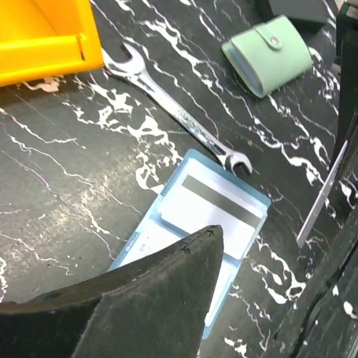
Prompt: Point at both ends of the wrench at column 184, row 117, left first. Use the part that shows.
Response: column 106, row 46 and column 248, row 176

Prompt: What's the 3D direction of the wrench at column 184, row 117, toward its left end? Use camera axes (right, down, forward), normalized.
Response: x=-0.74, y=-0.67, z=-0.02

